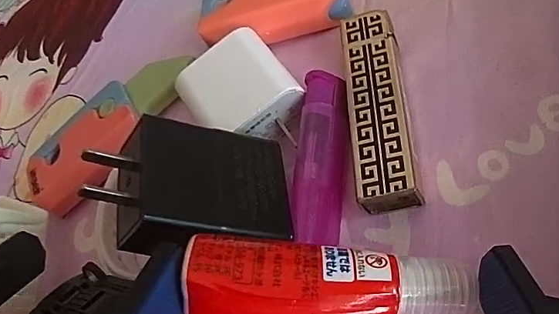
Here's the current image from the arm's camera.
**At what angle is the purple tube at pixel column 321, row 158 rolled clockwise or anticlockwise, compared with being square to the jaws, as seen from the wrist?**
7 degrees clockwise

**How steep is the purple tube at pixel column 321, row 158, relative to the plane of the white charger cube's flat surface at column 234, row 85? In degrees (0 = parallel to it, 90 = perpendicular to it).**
2 degrees

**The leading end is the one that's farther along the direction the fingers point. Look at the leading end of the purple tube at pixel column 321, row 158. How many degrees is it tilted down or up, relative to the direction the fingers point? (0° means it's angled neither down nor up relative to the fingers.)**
47 degrees up

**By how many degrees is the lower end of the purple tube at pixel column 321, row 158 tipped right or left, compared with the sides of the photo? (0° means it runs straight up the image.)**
6 degrees left

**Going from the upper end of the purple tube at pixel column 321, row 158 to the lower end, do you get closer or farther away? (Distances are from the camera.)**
closer

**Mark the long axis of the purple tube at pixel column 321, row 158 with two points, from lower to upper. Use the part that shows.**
column 312, row 244 and column 330, row 71

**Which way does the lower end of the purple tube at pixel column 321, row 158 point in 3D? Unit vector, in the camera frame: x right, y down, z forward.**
(-0.13, 0.91, -0.40)

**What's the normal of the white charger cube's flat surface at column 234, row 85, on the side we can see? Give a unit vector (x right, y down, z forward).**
(-0.32, -0.39, -0.86)

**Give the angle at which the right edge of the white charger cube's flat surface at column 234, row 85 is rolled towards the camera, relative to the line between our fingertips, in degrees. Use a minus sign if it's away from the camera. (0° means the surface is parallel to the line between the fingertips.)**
13

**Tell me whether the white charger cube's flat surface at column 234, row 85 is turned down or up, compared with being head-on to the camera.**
up

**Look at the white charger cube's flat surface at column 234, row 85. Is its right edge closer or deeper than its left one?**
closer

